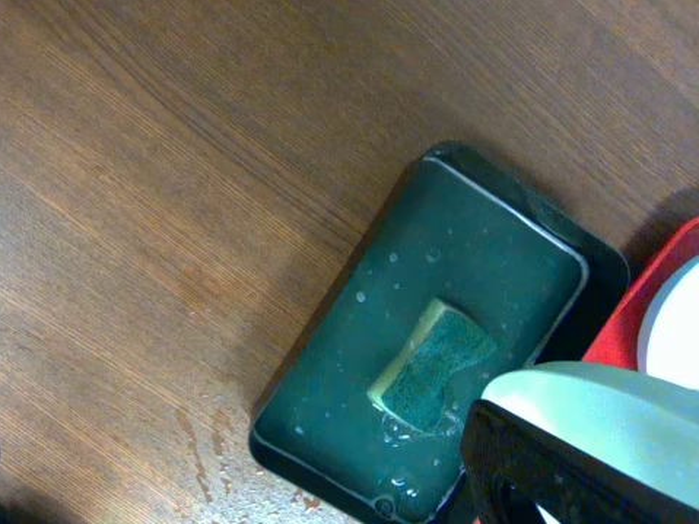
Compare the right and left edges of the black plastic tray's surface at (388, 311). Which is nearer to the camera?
Left.
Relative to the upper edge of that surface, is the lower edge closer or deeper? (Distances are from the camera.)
Deeper.
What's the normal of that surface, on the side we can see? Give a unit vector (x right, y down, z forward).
[0.30, 0.08, -0.95]
